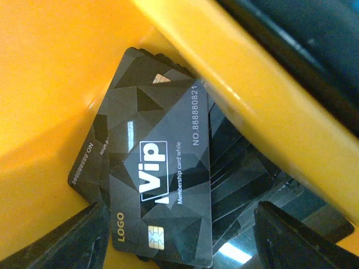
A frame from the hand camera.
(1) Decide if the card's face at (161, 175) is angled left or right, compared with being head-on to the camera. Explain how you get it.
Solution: Normal (right, down, forward): x=-0.24, y=0.09, z=-0.97
Result: left
